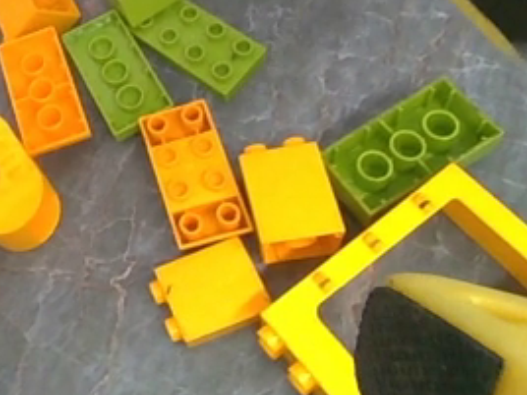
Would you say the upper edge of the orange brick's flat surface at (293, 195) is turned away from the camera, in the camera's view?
yes
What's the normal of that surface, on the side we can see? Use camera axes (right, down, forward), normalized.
[0.01, -0.31, -0.95]
